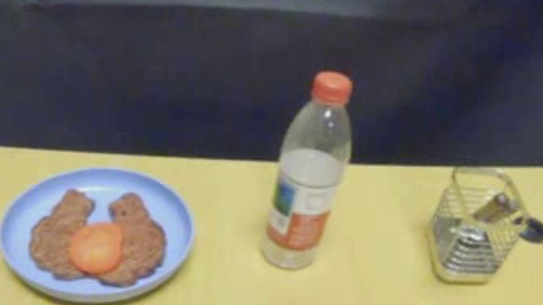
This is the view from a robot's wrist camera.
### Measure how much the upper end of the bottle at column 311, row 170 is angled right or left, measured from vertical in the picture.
15 degrees right

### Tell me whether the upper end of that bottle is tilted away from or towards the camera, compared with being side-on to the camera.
Towards

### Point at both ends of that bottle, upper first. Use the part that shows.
column 334, row 71 and column 283, row 267

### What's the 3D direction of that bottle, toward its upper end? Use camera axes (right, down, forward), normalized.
(0.16, -0.88, -0.44)

